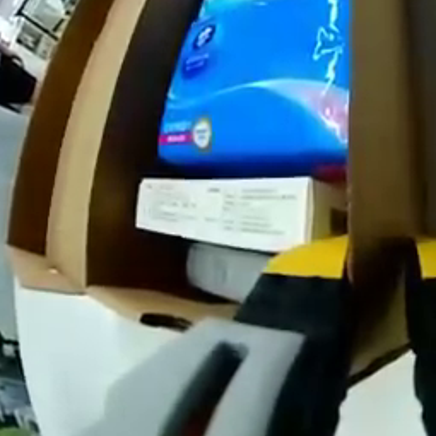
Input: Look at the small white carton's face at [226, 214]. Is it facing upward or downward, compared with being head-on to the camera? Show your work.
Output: Normal (right, down, forward): [-0.72, -0.17, -0.68]
Result: Up.
